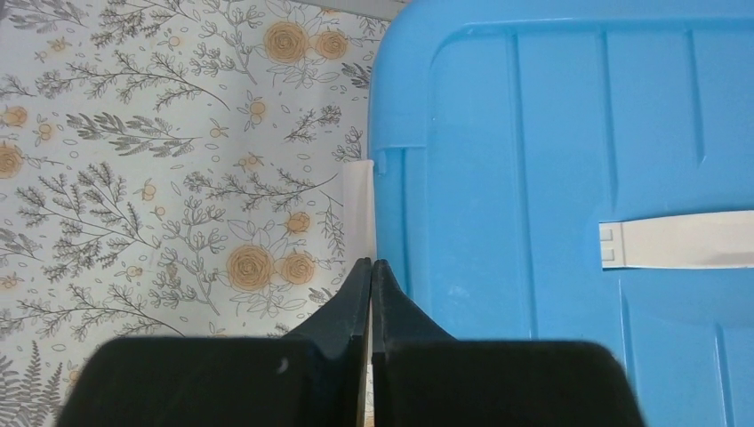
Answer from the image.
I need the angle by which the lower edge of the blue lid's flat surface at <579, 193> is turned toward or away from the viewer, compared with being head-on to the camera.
Toward by 8°

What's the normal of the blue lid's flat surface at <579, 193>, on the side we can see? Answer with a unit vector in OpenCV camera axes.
(0.05, -0.07, -1.00)

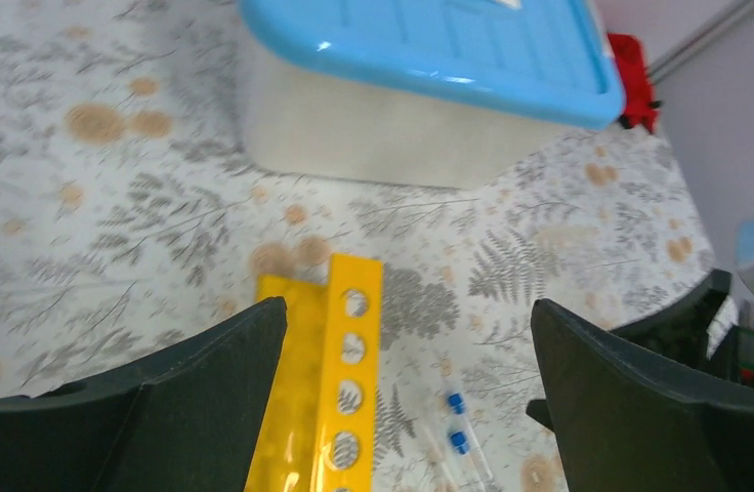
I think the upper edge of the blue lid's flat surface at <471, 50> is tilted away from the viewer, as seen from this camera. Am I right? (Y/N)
Y

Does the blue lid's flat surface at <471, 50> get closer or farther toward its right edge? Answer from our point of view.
Farther

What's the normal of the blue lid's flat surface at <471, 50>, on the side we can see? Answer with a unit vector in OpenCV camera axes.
(0.38, -0.42, -0.83)

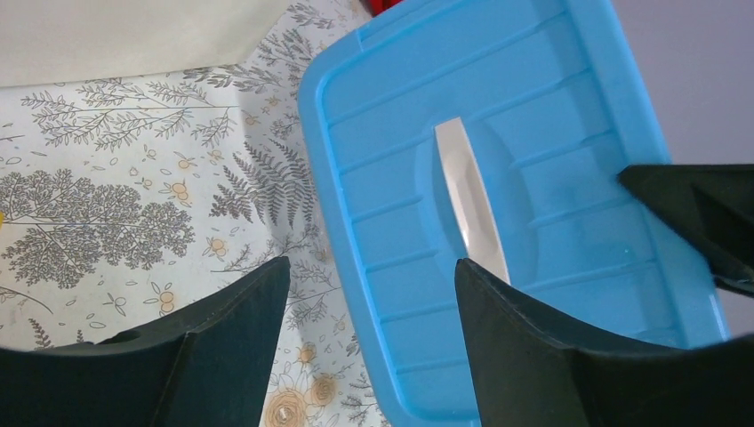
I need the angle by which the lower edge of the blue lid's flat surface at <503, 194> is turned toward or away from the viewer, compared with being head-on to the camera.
Toward by 2°

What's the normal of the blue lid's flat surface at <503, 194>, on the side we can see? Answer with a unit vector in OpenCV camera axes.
(-0.41, 0.01, -0.91)

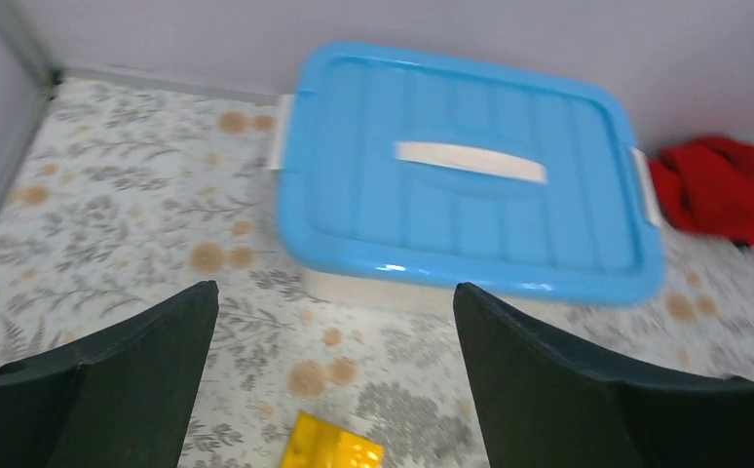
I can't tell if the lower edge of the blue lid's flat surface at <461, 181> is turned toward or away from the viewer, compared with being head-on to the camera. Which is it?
Toward

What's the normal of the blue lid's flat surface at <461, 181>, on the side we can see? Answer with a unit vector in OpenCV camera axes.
(0.20, -0.43, -0.88)

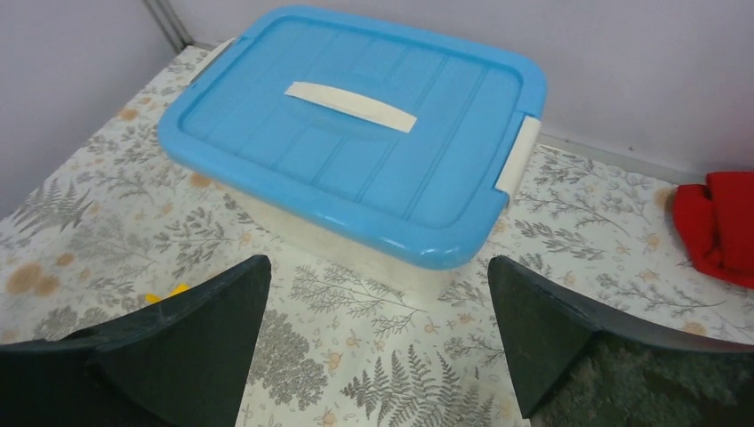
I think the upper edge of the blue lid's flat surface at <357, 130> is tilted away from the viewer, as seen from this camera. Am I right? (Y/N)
Y

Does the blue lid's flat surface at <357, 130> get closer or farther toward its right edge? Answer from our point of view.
Closer

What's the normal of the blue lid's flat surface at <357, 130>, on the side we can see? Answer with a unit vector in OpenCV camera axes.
(-0.10, -0.53, -0.85)

